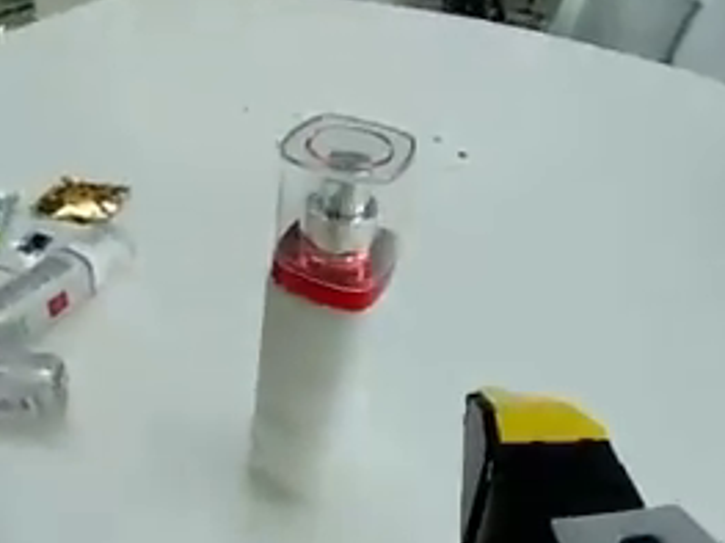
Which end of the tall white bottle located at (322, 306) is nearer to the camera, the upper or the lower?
upper

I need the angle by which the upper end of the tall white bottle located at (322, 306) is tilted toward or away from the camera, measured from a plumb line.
away by 6°

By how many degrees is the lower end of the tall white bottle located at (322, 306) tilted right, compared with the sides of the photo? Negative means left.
-10

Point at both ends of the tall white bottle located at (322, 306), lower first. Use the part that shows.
(280, 493) and (349, 116)

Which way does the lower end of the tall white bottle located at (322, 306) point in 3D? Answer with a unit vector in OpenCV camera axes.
(-0.16, 0.84, 0.52)

